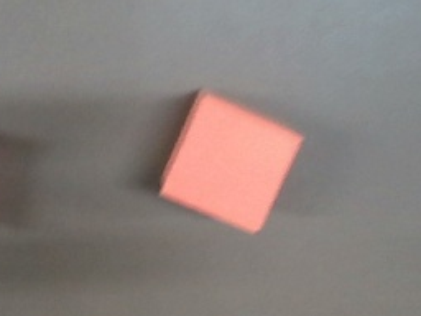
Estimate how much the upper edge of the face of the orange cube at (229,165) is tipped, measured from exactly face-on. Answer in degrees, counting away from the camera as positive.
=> -12
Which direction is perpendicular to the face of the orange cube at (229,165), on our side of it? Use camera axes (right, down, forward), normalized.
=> (0.03, 0.19, -0.98)
